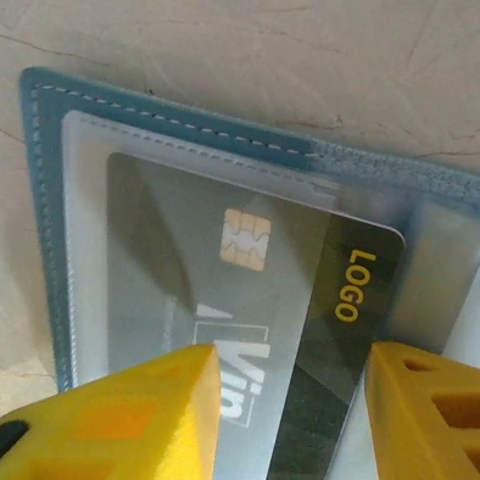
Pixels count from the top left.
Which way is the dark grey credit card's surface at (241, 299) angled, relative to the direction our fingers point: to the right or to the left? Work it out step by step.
Normal (right, down, forward): x=-0.39, y=0.47, z=-0.79
Fingers: x=0.09, y=-0.53, z=0.84
Result: to the left

